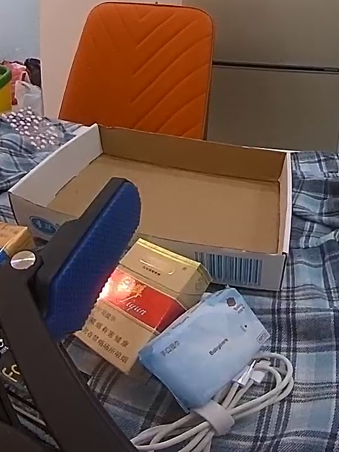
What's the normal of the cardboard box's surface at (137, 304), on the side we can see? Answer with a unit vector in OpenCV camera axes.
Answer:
x=-0.38, y=-0.61, z=-0.69
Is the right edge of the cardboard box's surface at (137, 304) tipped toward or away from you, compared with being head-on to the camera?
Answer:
Toward.
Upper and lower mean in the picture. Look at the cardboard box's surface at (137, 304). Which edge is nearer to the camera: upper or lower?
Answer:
Lower.
